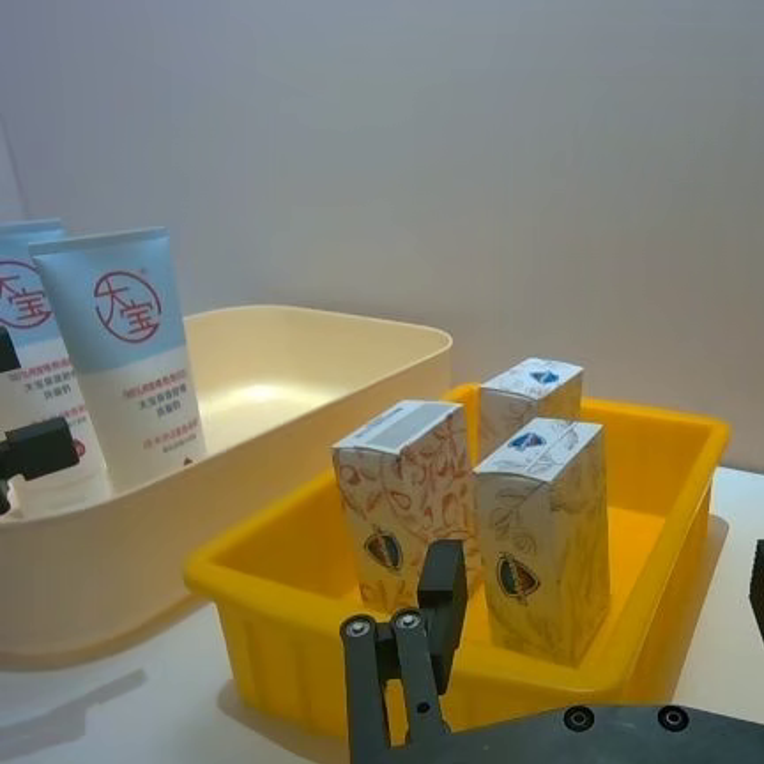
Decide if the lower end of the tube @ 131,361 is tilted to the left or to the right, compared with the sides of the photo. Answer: right
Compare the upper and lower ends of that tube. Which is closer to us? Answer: upper
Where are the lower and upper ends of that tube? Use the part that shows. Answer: 162,480 and 97,233
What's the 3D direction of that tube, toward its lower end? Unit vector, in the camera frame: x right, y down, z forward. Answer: [0.10, 0.94, 0.32]
